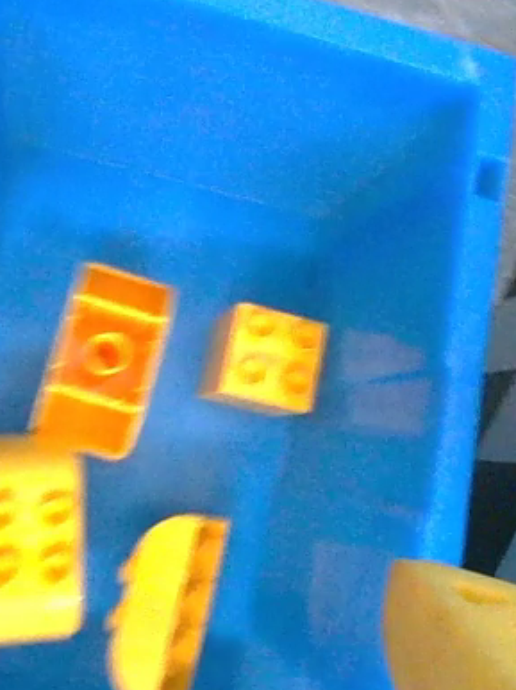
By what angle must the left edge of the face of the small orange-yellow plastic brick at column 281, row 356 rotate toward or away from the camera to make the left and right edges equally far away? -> turn it away from the camera by 17 degrees
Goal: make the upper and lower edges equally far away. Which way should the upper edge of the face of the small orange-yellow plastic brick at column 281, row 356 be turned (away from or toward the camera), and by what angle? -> turn it toward the camera by 4 degrees
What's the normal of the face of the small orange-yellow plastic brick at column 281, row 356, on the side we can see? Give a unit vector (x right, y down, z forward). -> [0.26, -0.08, -0.96]
